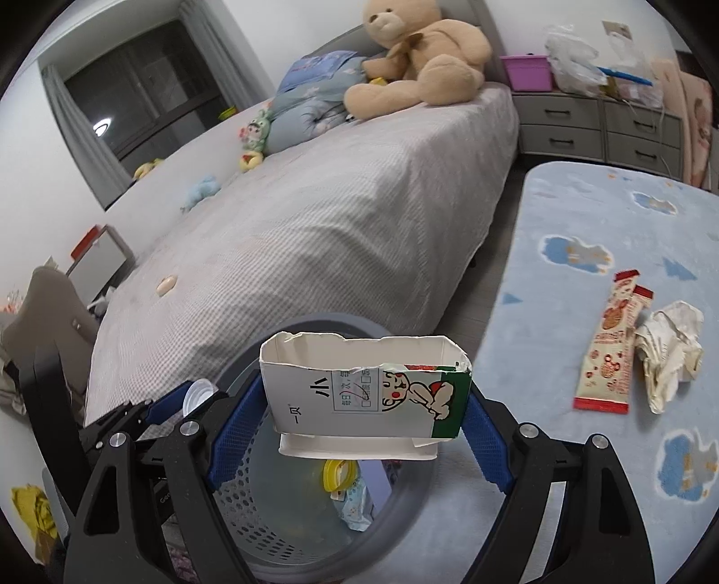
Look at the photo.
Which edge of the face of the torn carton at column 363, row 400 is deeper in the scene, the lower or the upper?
Lower.
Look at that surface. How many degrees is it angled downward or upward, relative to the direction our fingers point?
Down by 1 deg.
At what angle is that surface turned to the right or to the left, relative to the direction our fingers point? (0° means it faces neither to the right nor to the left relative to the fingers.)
Left by 7 deg.
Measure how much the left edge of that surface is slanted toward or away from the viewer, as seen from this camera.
Away by 7 deg.
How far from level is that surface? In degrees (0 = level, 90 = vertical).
62 deg.
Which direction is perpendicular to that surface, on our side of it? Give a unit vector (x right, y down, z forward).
(-0.12, 0.24, -0.96)
